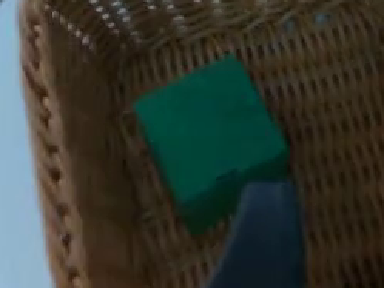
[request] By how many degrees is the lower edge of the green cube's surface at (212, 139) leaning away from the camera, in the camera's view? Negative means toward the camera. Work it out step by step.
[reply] Normal (right, down, forward): x=-0.05, y=-0.37, z=-0.93
Result: -22
